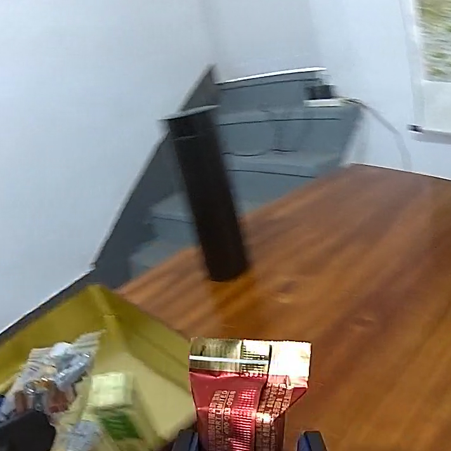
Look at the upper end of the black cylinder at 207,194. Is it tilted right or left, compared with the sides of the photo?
left

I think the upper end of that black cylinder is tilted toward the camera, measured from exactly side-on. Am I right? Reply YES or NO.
YES

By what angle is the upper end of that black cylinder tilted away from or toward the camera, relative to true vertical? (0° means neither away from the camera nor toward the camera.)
away by 1°

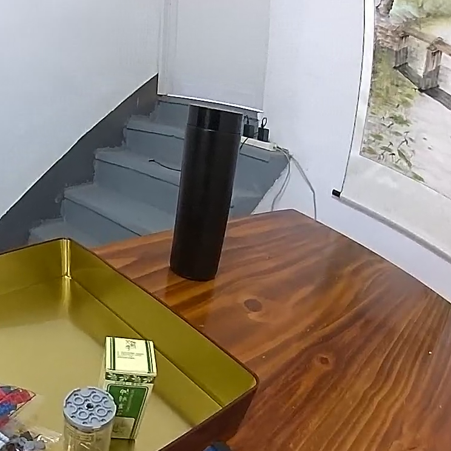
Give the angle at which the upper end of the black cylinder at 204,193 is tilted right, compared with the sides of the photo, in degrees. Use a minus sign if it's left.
7

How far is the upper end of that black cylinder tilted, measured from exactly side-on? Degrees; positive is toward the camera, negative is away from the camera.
15

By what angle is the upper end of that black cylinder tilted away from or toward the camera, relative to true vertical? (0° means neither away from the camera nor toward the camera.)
away by 1°

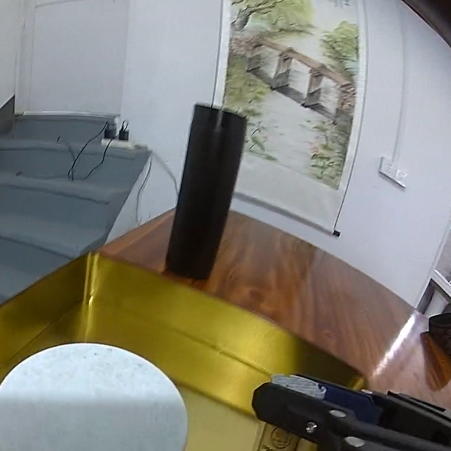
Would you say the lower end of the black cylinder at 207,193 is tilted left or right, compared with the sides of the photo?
left

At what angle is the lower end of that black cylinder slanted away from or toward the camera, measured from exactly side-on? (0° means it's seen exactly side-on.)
away by 9°

